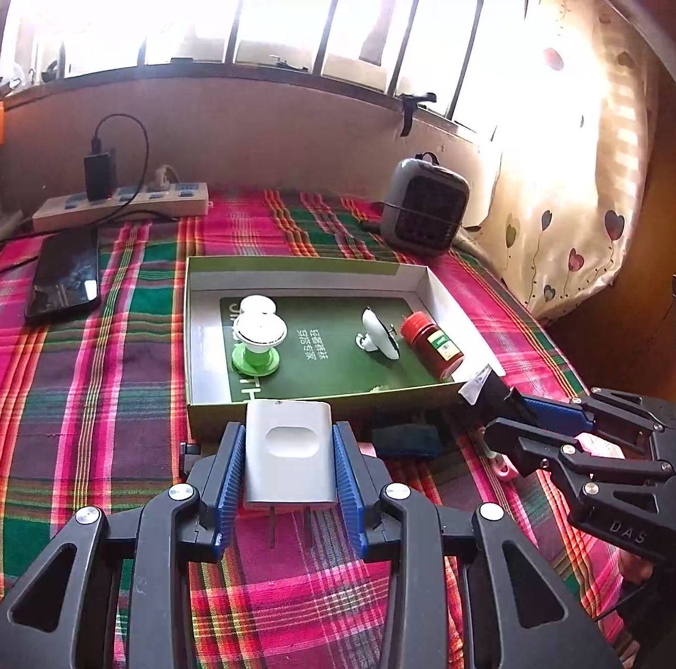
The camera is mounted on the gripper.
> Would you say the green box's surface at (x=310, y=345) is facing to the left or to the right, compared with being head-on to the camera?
To the right
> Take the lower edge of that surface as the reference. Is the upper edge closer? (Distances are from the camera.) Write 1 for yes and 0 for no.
0
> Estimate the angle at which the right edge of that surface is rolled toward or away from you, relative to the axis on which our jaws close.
Away from me by 9 degrees
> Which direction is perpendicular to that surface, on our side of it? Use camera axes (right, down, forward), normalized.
[0.28, -0.71, -0.65]
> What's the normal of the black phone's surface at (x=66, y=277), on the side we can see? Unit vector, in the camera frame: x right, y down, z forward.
[0.29, -0.71, -0.65]
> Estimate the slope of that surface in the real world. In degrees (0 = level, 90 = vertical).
1 degree
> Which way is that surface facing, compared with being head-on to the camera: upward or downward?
Upward
